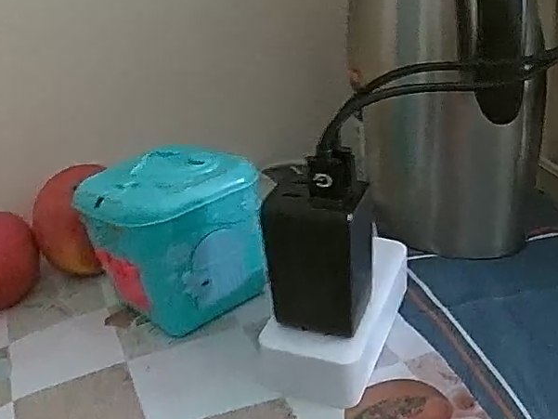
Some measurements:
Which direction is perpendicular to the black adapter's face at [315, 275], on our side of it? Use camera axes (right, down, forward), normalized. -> (-0.29, 0.48, -0.83)
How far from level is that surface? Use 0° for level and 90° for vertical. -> 89 degrees
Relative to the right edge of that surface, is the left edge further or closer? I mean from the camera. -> further
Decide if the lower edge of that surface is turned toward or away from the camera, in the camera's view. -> away
